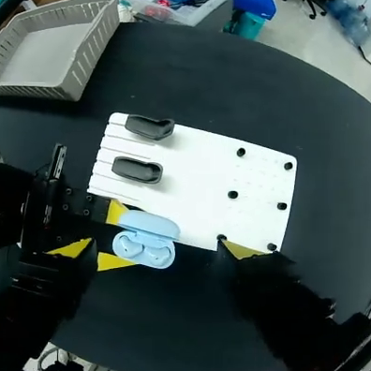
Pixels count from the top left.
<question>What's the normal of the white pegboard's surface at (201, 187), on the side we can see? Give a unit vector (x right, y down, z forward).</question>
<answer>[0.03, -0.07, -1.00]</answer>
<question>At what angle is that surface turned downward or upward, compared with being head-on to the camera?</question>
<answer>up by 4 degrees</answer>
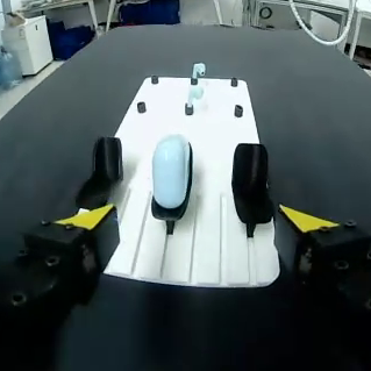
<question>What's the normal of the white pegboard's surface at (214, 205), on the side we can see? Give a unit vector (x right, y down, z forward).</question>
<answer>[-0.02, -0.64, -0.77]</answer>
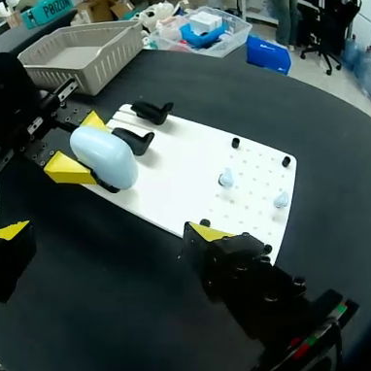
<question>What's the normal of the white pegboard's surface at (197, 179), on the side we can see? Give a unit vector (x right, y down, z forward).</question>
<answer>[0.02, -0.44, -0.90]</answer>
